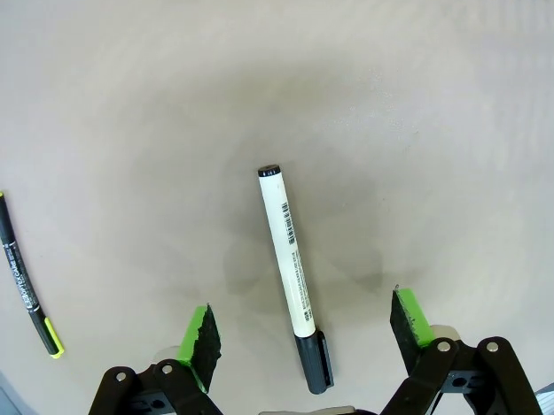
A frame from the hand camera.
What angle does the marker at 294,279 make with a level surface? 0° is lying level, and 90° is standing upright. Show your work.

Ends: upper 266,166; lower 322,392
Axis, lower to upper (right, down, forward): (-0.23, -0.94, -0.25)
Up: (-0.07, 0.32, -0.95)
Result: 3 degrees

